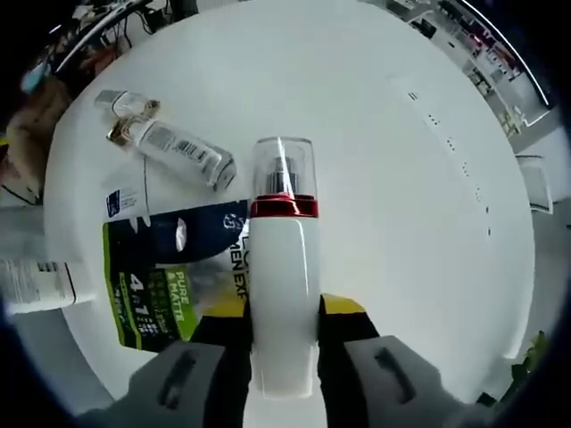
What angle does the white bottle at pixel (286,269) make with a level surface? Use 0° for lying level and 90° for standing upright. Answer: 3°.
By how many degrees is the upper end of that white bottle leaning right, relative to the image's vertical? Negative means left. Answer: 0
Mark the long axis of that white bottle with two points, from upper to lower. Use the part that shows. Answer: (285,136) and (285,397)
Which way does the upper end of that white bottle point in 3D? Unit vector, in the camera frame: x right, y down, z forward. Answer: x=0.00, y=-0.97, z=0.23
